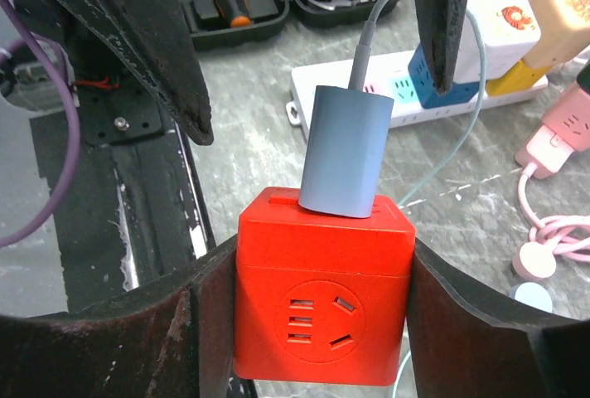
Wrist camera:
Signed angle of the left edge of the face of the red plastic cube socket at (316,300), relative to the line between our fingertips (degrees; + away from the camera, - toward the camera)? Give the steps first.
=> Normal (right, down, forward): x=-0.09, y=0.19, z=-0.98
Line between the fingertips: x=0.99, y=0.00, z=-0.13
Result: -2
